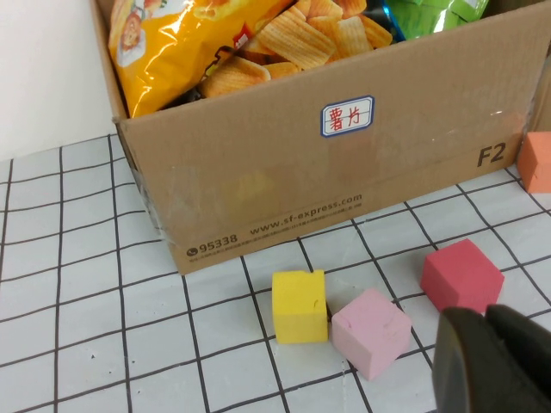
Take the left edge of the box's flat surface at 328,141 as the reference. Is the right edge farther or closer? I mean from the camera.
Farther
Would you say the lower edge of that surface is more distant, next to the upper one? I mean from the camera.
Yes
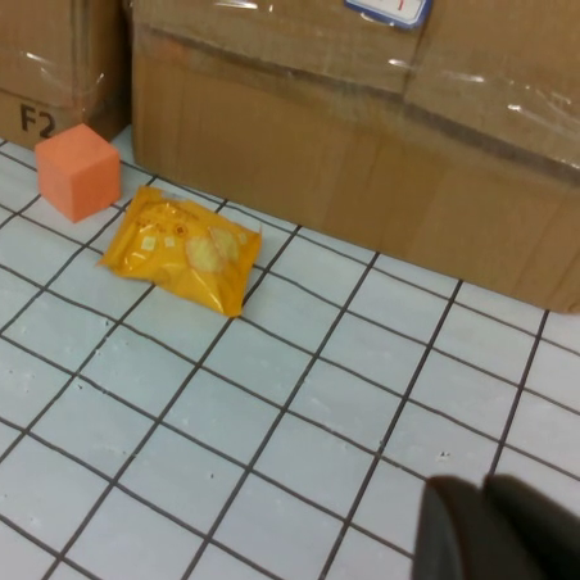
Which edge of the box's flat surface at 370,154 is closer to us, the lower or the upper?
The upper edge
